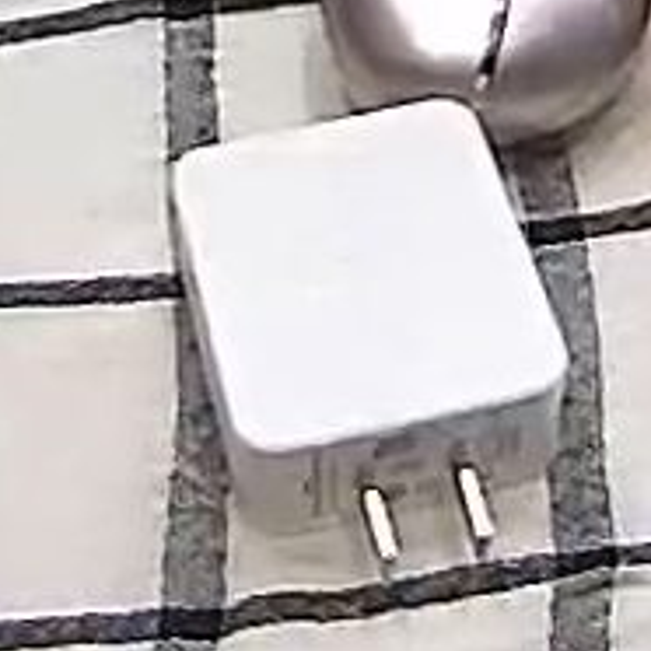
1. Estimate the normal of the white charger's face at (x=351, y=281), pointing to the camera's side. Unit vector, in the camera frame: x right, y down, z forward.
(-0.02, -0.58, -0.81)
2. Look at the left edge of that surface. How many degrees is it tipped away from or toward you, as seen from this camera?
away by 1 degree
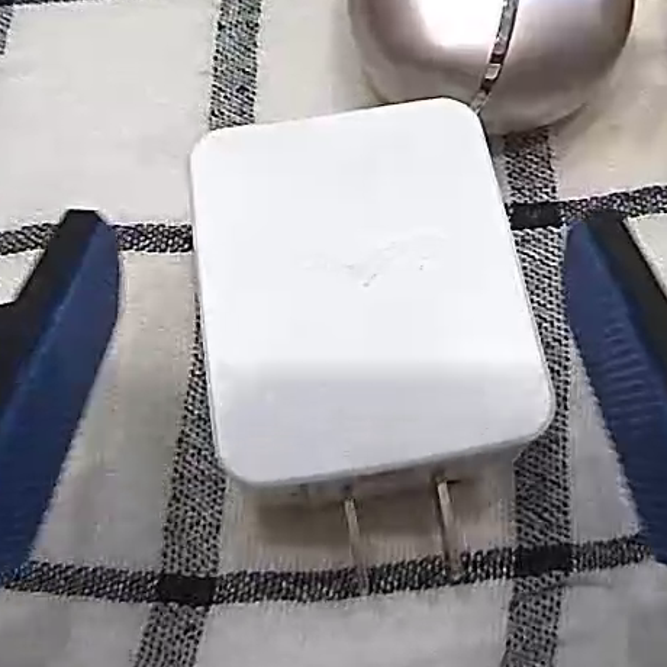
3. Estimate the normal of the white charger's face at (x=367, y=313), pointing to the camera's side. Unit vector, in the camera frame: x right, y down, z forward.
(-0.02, -0.31, -0.95)
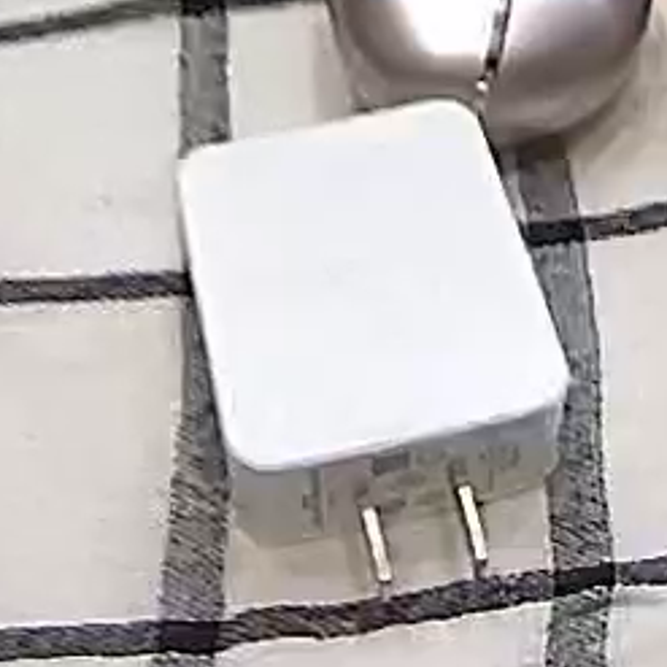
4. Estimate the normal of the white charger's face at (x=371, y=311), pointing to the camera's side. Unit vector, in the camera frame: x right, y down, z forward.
(-0.03, -0.54, -0.84)
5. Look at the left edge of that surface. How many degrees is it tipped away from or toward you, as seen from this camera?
away by 1 degree
